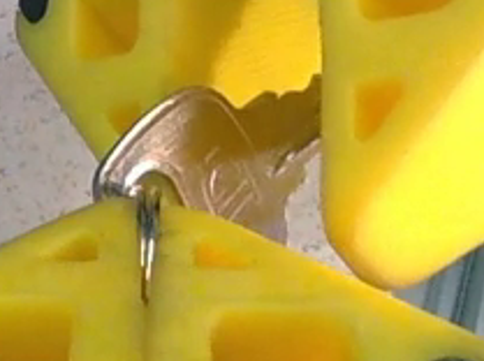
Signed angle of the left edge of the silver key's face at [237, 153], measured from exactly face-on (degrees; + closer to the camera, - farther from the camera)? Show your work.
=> Normal (right, down, forward): [0.87, -0.05, -0.49]
Result: 61
